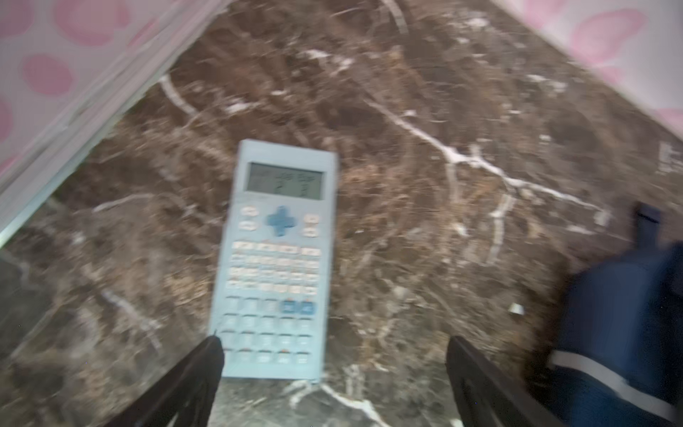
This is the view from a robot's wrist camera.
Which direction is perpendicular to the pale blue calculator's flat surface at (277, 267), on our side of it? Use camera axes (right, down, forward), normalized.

[0.18, -0.20, -0.96]

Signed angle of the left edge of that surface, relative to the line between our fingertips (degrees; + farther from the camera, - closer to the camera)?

-8

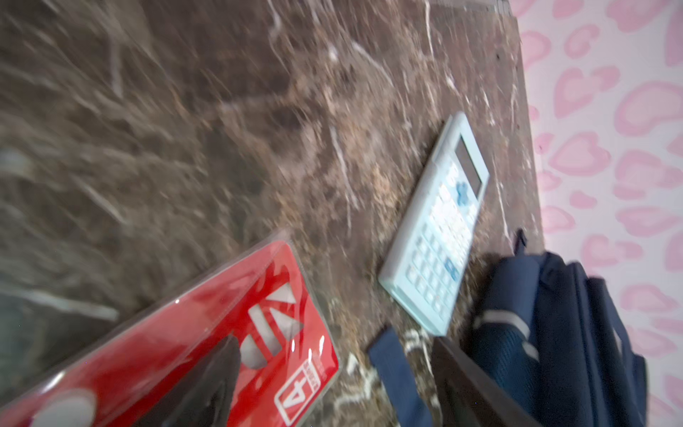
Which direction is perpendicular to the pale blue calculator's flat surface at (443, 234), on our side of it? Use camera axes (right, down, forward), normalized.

[0.64, -0.03, -0.77]

